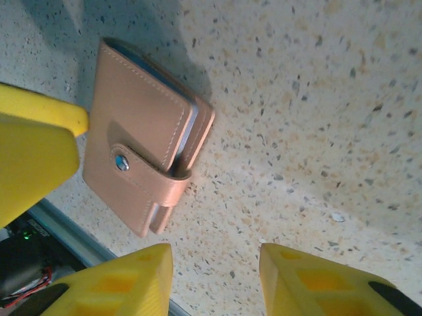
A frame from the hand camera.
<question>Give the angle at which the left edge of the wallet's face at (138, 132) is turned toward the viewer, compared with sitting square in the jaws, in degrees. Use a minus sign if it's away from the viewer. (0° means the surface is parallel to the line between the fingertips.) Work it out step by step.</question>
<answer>Normal (right, down, forward): [-0.56, 0.31, -0.77]
Line between the fingertips: [1.00, -0.01, -0.01]
Result: -34</answer>
